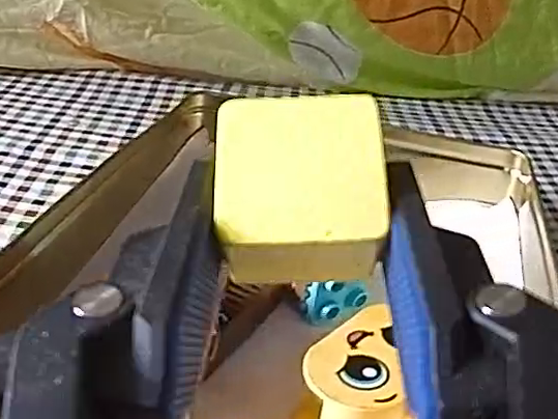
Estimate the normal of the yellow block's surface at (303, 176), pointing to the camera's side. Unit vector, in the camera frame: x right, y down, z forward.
x=-0.03, y=-0.34, z=-0.94

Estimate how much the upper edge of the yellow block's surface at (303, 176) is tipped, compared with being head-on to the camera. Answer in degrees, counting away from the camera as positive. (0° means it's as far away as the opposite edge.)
23

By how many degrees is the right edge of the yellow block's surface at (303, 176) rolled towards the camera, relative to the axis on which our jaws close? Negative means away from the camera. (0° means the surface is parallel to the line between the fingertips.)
1

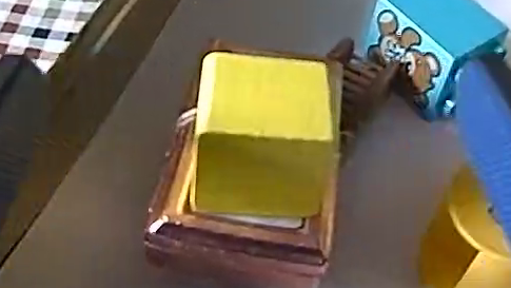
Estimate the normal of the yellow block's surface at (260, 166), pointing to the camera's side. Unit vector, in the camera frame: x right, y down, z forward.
x=-0.04, y=0.72, z=-0.69

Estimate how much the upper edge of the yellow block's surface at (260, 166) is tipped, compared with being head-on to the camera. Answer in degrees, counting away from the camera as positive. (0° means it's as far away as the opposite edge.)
-48

